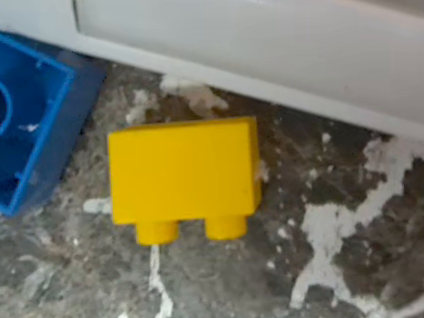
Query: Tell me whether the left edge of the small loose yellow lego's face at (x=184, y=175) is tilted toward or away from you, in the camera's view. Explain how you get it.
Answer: Normal (right, down, forward): x=-0.17, y=0.16, z=-0.97
Result: away
